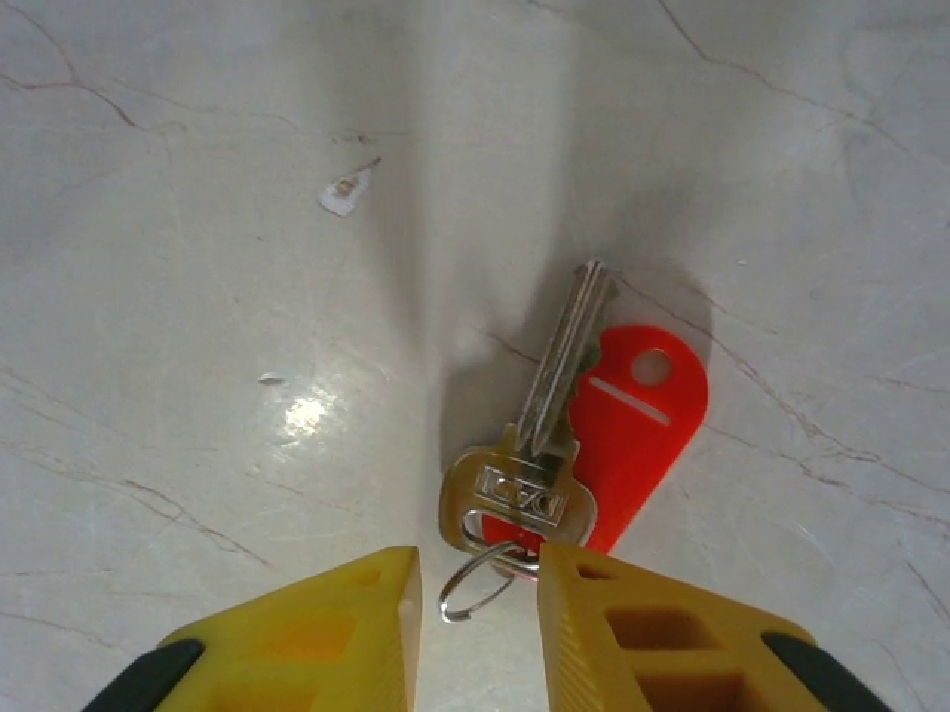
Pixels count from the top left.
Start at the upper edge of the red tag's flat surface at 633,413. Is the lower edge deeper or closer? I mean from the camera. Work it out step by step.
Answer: Normal (right, down, forward): [-0.10, 0.22, -0.97]
Result: Deeper
